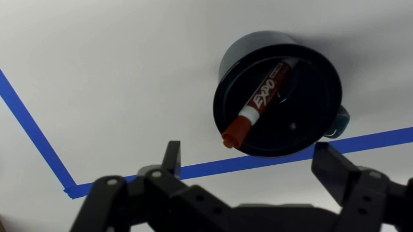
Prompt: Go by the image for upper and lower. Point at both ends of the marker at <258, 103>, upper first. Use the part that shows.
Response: <292, 56> and <226, 146>

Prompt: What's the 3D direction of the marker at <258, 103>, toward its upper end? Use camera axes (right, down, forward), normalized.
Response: x=0.56, y=-0.66, z=0.49

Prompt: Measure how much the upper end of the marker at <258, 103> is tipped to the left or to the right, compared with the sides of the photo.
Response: 36 degrees to the right.

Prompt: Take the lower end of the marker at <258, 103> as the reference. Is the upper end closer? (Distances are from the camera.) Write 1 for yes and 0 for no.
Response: 0

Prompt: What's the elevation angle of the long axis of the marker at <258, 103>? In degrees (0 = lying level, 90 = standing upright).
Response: 50 degrees.

